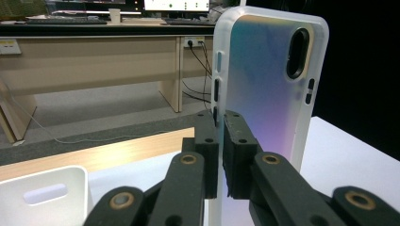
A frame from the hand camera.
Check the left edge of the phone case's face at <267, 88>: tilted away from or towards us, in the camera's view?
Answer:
towards us
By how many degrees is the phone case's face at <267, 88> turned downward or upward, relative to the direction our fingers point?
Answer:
downward by 3 degrees
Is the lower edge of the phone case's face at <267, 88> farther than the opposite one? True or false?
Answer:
true
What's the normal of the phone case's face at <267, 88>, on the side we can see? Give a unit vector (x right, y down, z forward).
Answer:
x=0.23, y=0.35, z=-0.91
